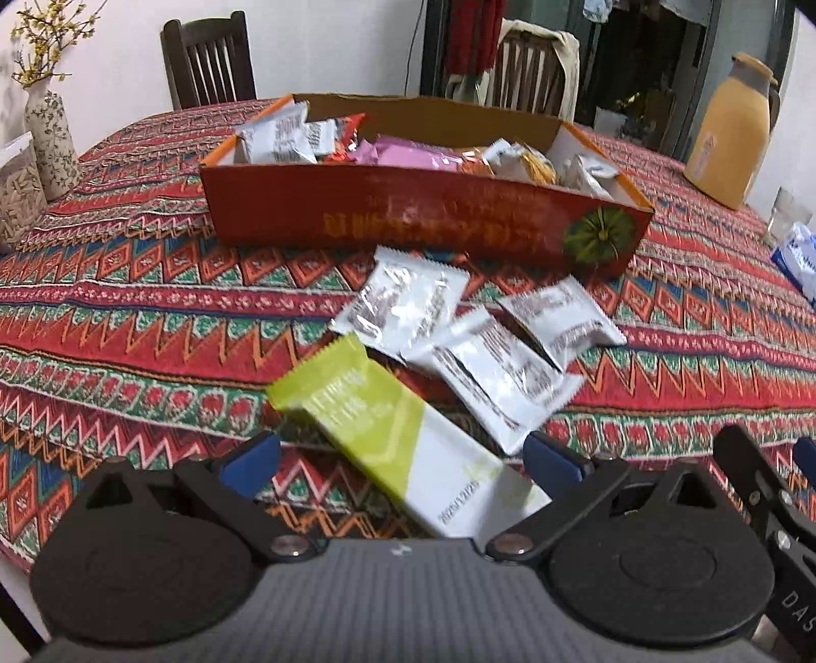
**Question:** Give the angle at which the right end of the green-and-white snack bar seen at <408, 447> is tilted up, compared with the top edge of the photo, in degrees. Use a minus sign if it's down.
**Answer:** -40

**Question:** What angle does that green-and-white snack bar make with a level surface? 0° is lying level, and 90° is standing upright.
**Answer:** 1 degree

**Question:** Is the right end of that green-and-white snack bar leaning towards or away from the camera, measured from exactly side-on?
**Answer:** towards

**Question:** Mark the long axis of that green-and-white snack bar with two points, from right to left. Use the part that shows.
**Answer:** <522, 537> and <298, 350>

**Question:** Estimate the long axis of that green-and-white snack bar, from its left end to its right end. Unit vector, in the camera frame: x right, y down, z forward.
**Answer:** [0.74, 0.52, -0.43]

